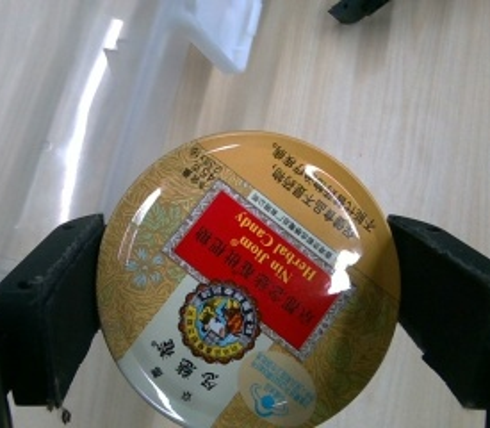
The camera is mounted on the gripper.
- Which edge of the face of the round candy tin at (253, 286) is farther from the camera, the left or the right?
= The right edge.
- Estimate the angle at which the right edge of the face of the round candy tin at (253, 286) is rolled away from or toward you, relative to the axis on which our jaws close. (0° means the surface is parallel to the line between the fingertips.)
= 2 degrees away from me.
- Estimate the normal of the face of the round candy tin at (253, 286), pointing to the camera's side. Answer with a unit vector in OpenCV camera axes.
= x=0.13, y=-0.07, z=-0.99
